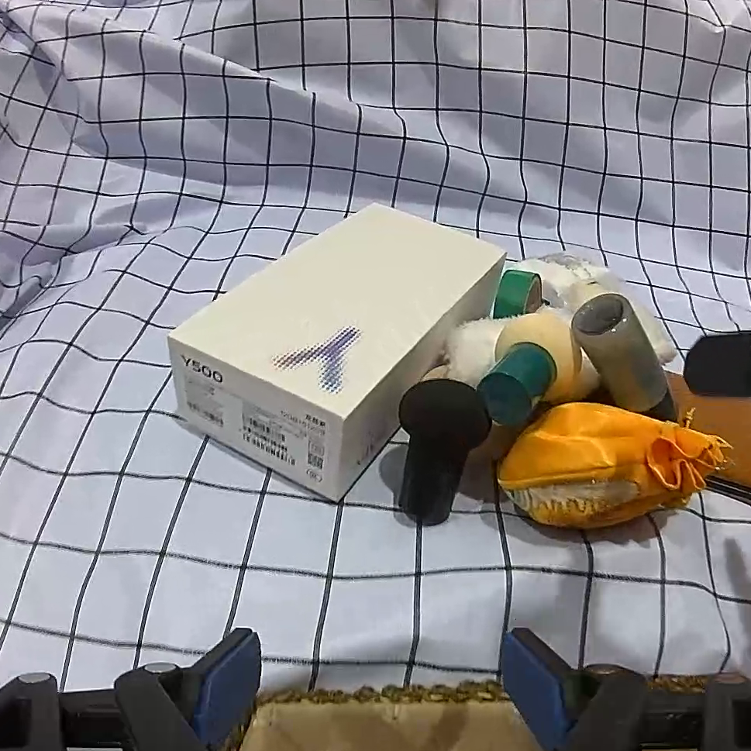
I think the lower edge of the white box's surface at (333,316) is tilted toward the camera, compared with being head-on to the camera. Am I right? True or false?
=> True
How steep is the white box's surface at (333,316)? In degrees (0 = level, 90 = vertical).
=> 5 degrees
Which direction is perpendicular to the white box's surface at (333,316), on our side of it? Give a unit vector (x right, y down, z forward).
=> (0.11, -0.76, -0.65)
